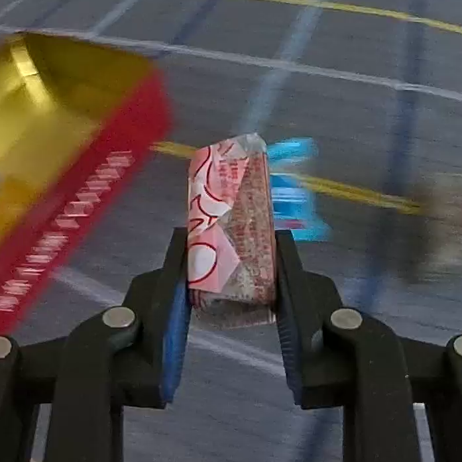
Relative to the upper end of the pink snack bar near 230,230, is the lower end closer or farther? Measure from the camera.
Closer.
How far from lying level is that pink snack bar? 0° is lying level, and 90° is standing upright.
7 degrees.
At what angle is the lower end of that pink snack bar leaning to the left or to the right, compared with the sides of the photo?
To the right by 1 degree.
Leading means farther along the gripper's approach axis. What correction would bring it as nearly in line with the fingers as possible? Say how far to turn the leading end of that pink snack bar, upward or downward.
Turn it downward by 38 degrees.
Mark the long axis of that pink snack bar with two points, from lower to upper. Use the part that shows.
231,327 and 229,134
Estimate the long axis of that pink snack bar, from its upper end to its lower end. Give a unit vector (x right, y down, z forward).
(0.01, 0.92, -0.39)
